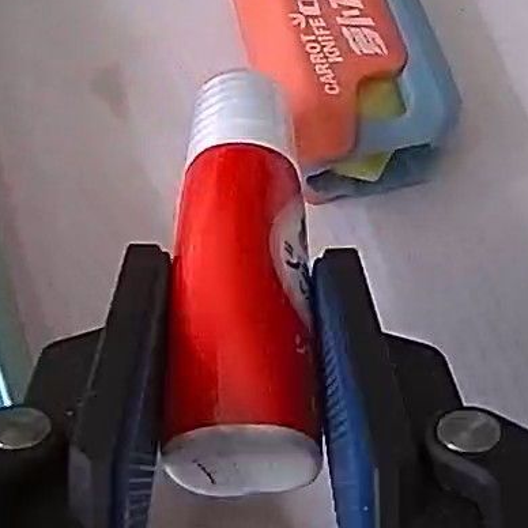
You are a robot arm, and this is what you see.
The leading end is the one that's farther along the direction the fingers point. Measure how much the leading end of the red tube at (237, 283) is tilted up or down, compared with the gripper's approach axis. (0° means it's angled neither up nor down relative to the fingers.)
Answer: 24 deg up.
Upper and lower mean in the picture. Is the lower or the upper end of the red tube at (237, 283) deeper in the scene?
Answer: Upper.
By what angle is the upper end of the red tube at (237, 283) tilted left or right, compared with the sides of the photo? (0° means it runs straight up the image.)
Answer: 1 deg left.
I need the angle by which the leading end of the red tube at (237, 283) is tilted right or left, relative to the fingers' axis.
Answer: 0 deg.
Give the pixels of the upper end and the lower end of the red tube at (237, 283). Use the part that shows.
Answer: (235, 68) and (239, 497)
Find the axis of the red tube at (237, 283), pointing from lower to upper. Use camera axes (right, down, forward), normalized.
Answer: x=-0.03, y=-0.81, z=0.58
